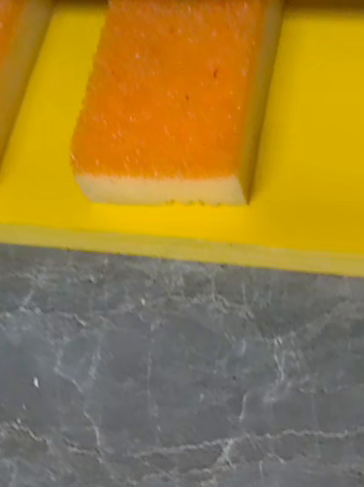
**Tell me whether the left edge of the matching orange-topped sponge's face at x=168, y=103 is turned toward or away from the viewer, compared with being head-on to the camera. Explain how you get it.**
Normal (right, down, forward): (-0.35, -0.58, -0.74)
Result: away

